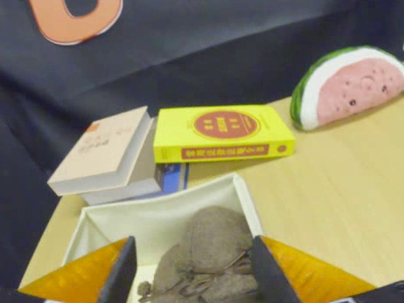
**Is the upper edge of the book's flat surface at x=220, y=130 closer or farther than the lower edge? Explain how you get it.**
Normal (right, down, forward): (-0.03, -0.79, -0.62)
Result: Farther

